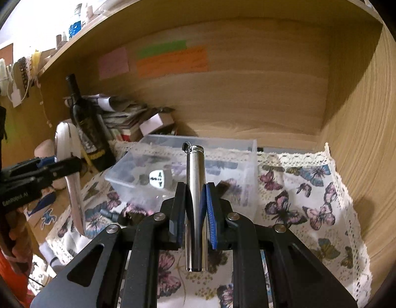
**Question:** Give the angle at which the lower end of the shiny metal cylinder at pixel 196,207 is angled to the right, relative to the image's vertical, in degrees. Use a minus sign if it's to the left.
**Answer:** 1

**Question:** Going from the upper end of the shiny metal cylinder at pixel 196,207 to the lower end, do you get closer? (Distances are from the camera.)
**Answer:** Yep.

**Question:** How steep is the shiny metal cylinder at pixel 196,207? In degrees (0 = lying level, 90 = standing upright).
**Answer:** 19 deg.

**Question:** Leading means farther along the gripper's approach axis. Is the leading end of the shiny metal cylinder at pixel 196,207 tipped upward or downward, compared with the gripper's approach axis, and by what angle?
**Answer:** Up by 39 deg.

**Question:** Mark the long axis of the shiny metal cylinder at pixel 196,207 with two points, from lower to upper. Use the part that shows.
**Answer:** 197,271 and 195,142

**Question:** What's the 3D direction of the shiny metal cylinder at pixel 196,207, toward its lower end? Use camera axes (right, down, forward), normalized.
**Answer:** (0.03, 0.82, -0.57)

